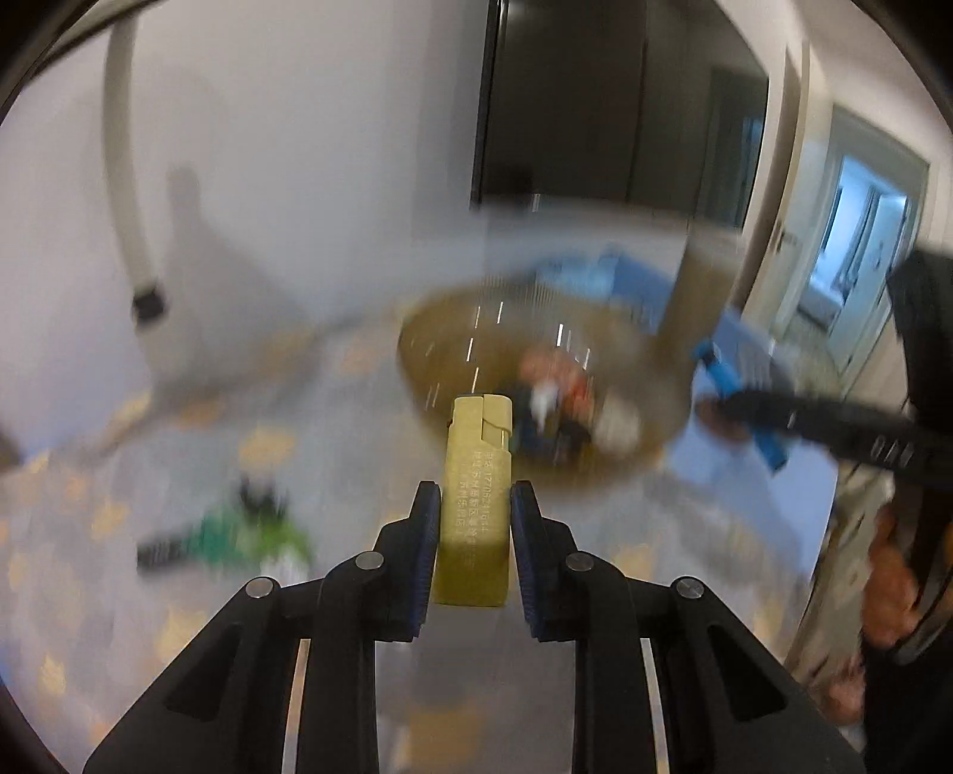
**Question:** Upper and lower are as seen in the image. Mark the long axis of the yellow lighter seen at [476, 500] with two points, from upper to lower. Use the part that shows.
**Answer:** [481, 394] and [472, 606]

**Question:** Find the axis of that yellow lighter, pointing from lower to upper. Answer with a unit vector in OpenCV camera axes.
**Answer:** (0.04, -0.79, 0.61)

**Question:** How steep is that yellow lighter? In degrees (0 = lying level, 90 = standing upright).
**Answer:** 12°

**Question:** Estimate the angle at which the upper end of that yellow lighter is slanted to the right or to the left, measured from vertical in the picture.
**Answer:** to the right by 2°

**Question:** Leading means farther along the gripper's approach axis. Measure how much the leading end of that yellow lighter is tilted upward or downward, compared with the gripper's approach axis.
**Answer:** upward by 39°

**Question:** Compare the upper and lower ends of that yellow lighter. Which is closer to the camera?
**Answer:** the lower end

